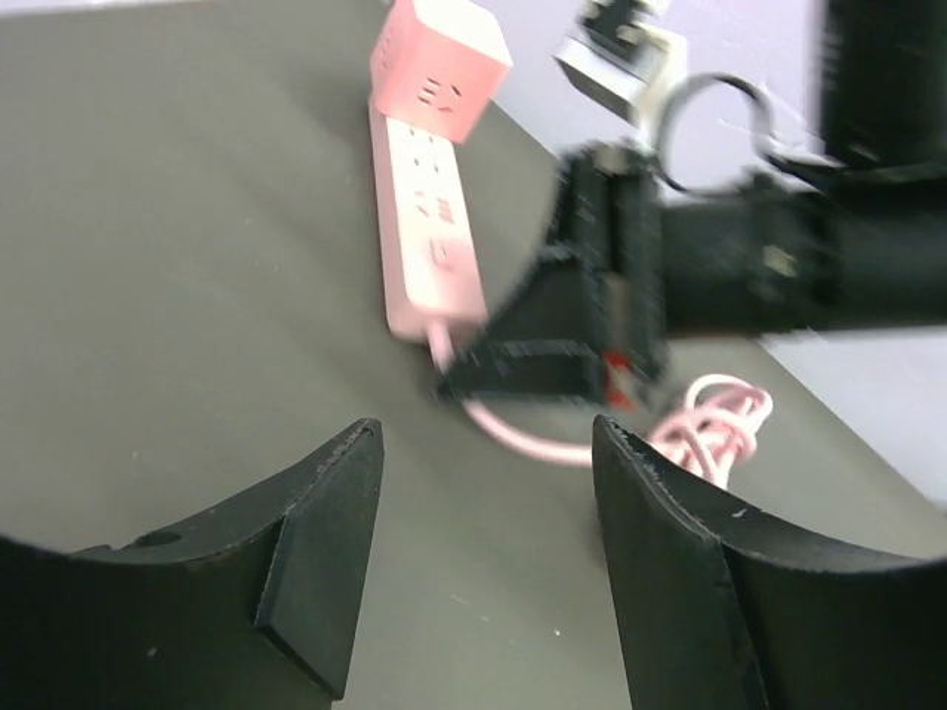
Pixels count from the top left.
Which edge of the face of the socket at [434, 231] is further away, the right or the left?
right
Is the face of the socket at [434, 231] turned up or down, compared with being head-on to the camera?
up
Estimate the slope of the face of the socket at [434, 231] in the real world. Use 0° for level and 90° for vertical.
1 degree
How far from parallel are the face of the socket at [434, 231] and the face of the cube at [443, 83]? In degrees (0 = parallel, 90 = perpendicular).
89 degrees
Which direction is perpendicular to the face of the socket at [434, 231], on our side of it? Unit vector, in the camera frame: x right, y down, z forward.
x=0.50, y=-0.53, z=-0.68
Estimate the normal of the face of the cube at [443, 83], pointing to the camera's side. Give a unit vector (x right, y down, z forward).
x=0.15, y=0.84, z=-0.53
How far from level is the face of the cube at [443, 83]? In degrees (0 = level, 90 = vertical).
89 degrees
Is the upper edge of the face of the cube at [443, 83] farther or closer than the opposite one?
closer
